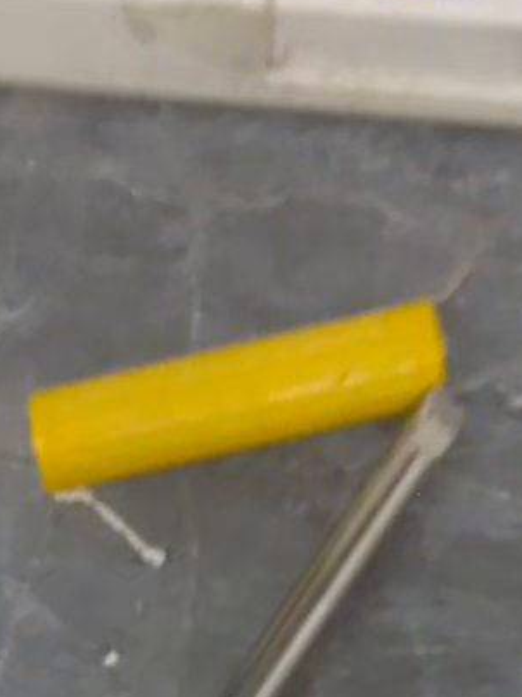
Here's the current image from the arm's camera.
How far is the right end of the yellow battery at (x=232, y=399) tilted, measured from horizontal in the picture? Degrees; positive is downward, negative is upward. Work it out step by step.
Ends: right (x=444, y=347); left (x=34, y=448)
Result: -14
